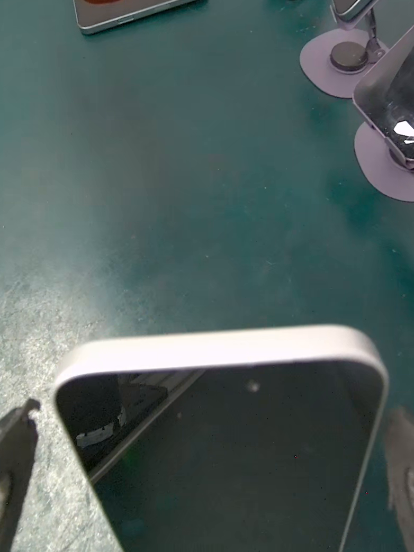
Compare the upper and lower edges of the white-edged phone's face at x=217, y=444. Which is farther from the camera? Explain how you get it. Normal (right, down, forward): (0.01, 0.64, -0.77)
Result: Lower
